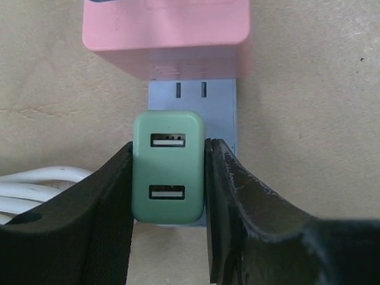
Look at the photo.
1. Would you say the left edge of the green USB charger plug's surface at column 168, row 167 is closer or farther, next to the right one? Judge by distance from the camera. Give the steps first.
Normal (right, down, forward): x=-0.11, y=-0.01, z=-0.99
Result: farther
